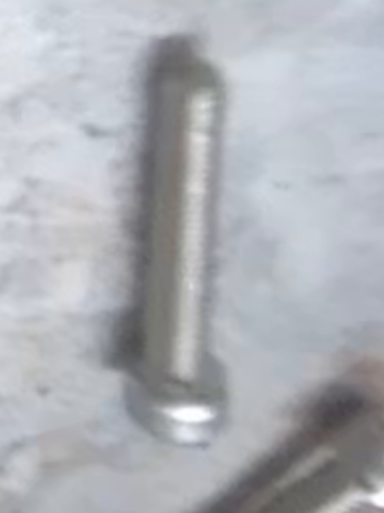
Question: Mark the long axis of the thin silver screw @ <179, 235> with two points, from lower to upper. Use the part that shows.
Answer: <170, 443> and <188, 38>

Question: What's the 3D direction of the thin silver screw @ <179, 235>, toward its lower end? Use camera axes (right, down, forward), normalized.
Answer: (-0.10, 0.79, 0.61)

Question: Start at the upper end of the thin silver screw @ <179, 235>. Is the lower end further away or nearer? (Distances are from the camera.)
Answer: Further away

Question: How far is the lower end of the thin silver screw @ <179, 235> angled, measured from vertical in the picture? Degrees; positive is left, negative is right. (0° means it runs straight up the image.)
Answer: 3

